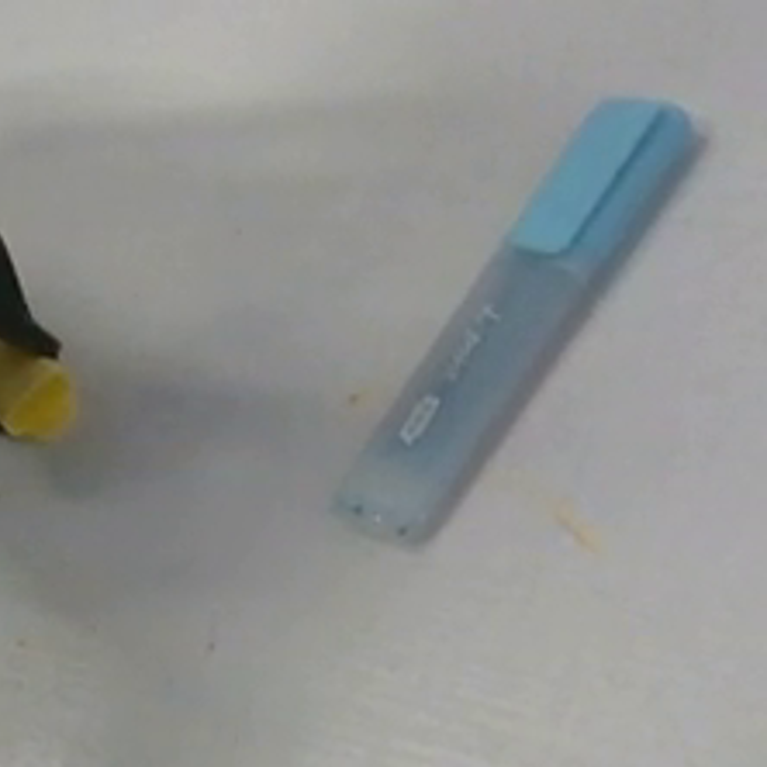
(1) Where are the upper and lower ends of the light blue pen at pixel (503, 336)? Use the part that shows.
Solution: (664, 103) and (370, 533)
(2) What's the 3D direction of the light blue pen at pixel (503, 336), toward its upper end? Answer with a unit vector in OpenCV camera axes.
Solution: [0.48, -0.82, 0.30]
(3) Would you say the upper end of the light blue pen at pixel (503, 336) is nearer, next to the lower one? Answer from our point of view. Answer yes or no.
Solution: no
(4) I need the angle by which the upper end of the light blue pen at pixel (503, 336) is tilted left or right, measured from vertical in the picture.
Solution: right by 34°
